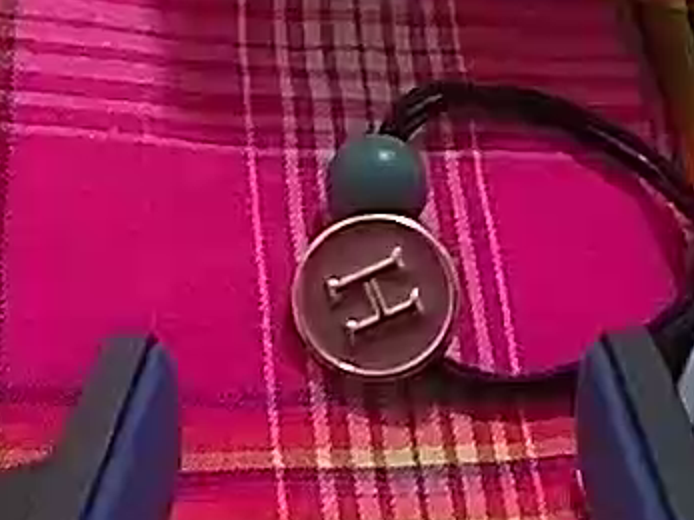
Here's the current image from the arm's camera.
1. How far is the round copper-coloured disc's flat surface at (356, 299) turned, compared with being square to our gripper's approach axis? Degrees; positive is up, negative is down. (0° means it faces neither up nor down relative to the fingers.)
30
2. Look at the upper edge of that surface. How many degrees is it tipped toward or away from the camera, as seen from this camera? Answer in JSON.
{"direction": "away", "degrees": 3}
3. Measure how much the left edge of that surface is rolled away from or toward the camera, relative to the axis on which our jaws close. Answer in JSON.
{"direction": "none", "degrees": 0}
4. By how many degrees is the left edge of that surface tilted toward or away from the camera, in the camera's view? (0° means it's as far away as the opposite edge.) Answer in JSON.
{"direction": "none", "degrees": 0}
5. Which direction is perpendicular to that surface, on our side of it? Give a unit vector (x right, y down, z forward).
(-0.02, -0.09, -1.00)
